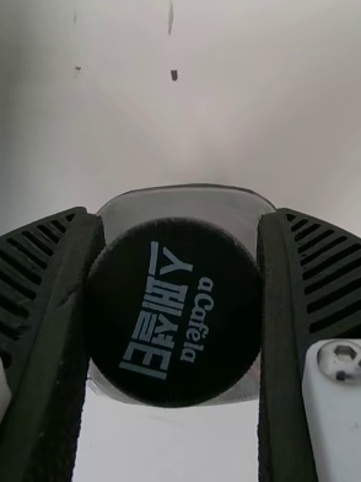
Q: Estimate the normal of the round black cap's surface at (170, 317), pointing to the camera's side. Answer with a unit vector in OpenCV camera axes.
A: (-0.06, -0.03, -1.00)
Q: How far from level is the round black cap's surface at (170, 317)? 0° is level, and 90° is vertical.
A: 2 degrees.
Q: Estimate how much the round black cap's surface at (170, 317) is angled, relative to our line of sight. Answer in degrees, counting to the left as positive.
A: 4
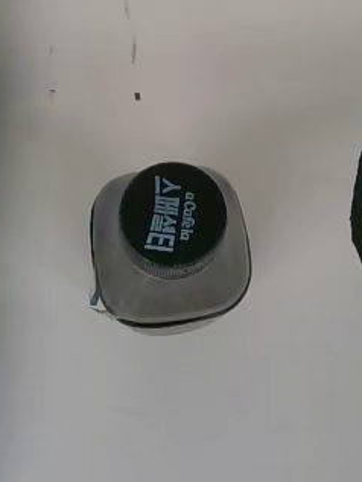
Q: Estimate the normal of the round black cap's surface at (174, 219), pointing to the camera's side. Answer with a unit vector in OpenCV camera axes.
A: (0.03, -0.18, -0.98)
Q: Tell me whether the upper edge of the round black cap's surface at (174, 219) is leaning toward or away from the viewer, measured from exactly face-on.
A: Away.
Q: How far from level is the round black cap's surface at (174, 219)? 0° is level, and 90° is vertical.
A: 1 degree.
